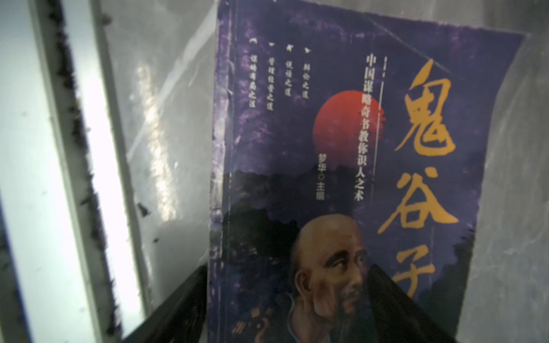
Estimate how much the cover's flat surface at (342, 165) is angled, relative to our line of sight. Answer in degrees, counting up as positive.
-6
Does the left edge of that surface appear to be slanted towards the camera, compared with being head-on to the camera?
Yes
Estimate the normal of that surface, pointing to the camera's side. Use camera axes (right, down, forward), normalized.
[0.17, 0.12, -0.98]
